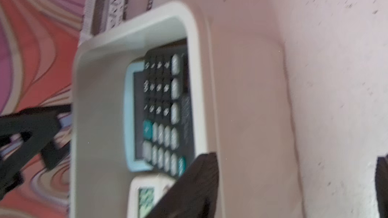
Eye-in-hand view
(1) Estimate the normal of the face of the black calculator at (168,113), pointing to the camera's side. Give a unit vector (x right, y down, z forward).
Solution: x=-0.84, y=0.12, z=-0.53
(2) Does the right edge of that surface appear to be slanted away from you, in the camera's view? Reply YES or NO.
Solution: NO
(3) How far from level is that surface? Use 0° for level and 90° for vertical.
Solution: 5 deg
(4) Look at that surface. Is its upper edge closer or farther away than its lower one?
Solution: closer
